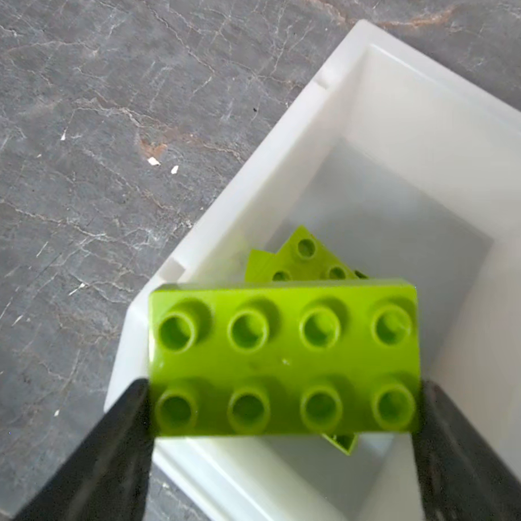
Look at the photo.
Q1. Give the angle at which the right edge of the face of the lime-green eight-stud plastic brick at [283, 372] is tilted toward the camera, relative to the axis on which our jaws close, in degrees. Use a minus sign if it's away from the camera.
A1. 1

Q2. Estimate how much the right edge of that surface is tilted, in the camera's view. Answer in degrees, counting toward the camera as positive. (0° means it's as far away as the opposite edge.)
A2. 1

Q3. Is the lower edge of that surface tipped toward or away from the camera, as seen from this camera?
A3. Away from the camera

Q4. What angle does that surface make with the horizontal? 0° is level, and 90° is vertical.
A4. 17°

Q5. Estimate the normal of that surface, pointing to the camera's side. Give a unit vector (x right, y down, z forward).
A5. x=-0.08, y=0.11, z=-0.99

